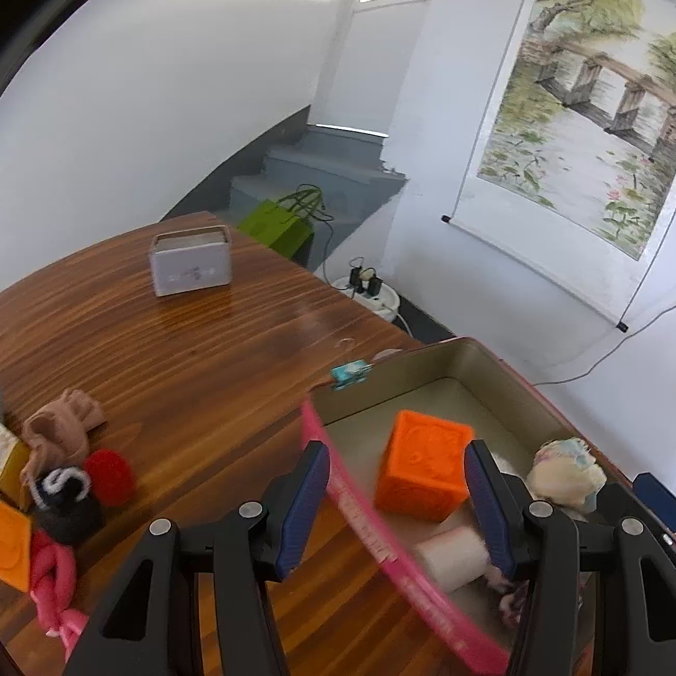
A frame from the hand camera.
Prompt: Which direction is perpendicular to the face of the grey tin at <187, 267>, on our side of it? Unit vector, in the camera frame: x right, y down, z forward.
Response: x=0.41, y=0.55, z=-0.73

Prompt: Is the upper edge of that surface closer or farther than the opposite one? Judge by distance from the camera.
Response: closer

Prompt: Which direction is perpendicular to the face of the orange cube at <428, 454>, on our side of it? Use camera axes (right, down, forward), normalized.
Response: x=0.14, y=-0.76, z=-0.64

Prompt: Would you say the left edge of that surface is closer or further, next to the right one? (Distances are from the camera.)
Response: closer

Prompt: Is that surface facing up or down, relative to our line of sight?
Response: up

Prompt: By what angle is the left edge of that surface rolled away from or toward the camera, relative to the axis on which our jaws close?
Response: toward by 14°

